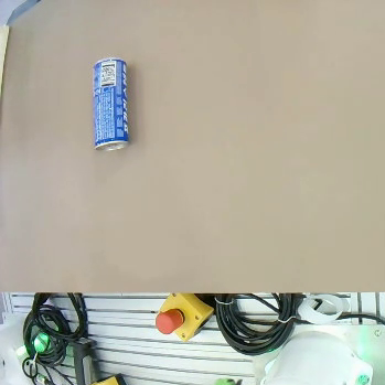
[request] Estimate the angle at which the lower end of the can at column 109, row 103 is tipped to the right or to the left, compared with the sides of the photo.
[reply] 1° left
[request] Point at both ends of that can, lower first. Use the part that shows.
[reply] column 110, row 149 and column 111, row 58
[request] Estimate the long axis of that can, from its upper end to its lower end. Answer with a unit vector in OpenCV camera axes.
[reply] [0.10, 1.00, -0.02]
